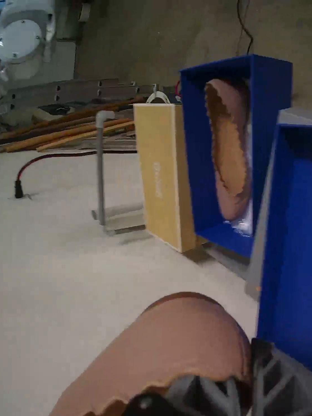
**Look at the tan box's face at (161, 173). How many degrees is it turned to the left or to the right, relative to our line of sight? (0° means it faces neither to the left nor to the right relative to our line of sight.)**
59° to the left

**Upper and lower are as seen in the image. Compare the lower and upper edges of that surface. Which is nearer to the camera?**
The upper edge

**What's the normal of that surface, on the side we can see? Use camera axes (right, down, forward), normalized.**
x=-0.86, y=0.22, z=-0.47

